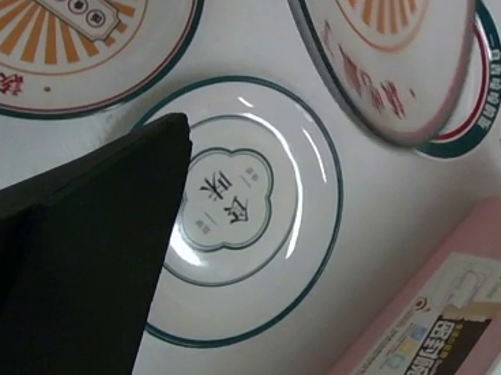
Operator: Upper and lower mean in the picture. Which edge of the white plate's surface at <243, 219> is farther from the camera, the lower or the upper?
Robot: Lower.
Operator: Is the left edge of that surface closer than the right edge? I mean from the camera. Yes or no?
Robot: Yes.
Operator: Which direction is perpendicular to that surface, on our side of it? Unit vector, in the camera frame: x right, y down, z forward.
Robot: (0.46, 0.13, -0.88)
